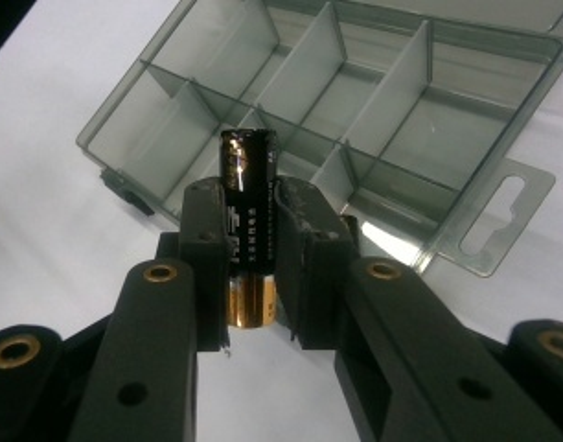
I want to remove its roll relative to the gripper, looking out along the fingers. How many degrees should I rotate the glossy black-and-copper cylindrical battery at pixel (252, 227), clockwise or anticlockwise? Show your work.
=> Ends: upper (249, 128); lower (254, 326)
Axis, lower to upper (right, down, forward): x=-0.01, y=-0.98, z=-0.20
Fingers: x=-0.15, y=-0.31, z=0.94
Result: Turn it clockwise by 3°
